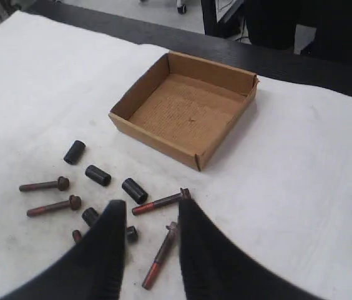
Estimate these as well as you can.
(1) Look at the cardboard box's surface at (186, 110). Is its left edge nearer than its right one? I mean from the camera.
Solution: No
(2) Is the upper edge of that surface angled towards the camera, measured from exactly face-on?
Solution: No
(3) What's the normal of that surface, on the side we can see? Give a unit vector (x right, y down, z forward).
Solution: [-0.16, -0.55, -0.82]
